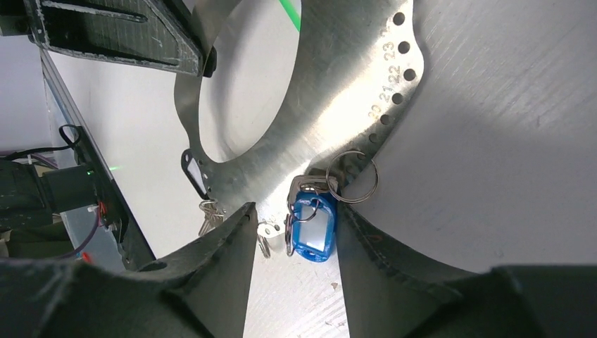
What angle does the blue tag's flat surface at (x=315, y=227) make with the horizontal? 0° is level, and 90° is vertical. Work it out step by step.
Normal (right, down, forward): (-0.46, 0.25, -0.85)
Up: (-0.68, 0.21, -0.71)
Result: 15 degrees.
